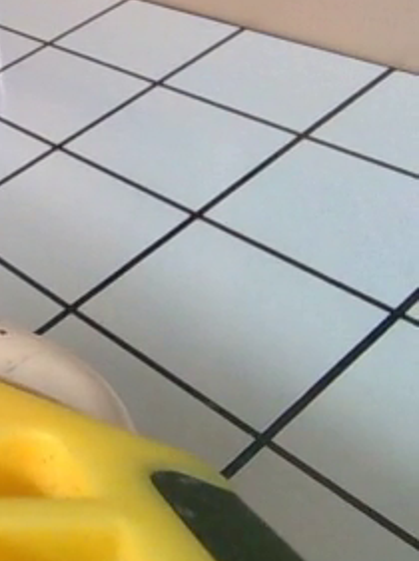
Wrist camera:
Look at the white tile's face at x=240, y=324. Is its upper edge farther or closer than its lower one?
Farther.

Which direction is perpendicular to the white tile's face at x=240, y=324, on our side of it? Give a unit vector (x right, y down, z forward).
x=0.08, y=-0.72, z=-0.69

